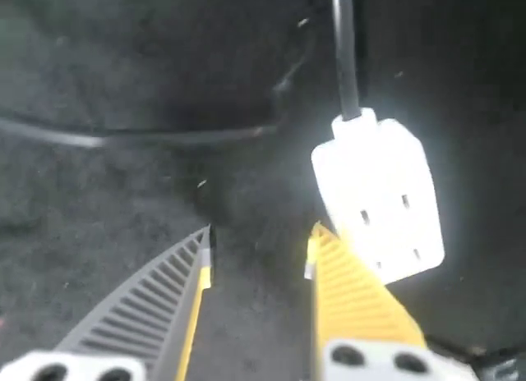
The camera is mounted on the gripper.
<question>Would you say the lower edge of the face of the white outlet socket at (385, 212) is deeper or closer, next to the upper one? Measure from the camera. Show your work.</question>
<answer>Normal (right, down, forward): (0.06, 0.46, -0.89)
Result: deeper</answer>
